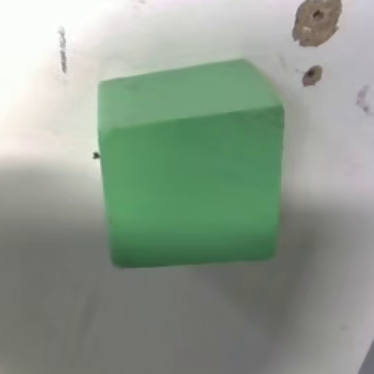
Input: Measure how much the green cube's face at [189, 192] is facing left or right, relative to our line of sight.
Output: Right by 8°
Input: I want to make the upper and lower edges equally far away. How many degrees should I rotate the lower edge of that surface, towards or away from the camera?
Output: Turn it towards the camera by 24°
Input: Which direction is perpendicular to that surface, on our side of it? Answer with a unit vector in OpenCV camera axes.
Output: x=0.12, y=0.40, z=-0.91
